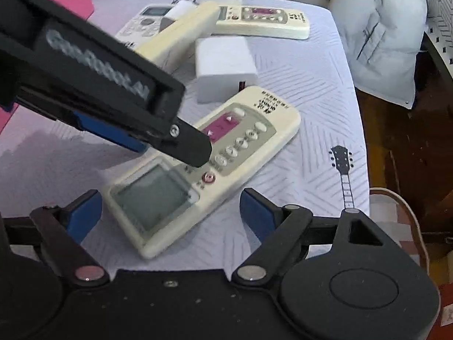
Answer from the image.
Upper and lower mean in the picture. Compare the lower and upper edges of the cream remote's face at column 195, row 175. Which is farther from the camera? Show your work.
Normal (right, down, forward): (0.00, -0.52, -0.85)
Result: The upper edge.

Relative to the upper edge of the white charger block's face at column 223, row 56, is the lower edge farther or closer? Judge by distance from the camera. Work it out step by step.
Normal (right, down, forward): (0.05, -0.53, -0.85)
Result: Closer.

